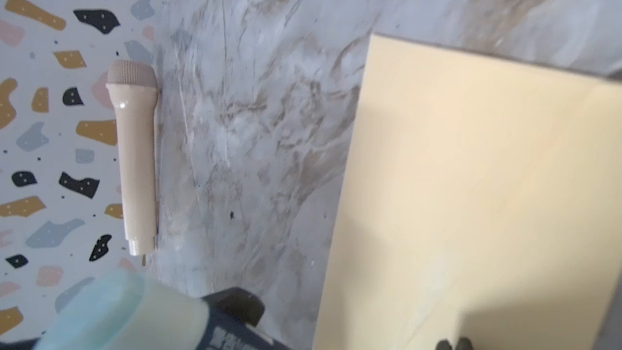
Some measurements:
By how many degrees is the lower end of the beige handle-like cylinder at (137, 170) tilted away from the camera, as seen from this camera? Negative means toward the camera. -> 7
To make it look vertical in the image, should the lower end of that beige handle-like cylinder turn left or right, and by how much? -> Turn it left by 4°.
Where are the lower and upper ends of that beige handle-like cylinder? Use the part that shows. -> (142, 254) and (131, 84)
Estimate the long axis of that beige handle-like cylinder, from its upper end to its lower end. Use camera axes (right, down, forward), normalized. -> [0.01, 0.99, 0.13]
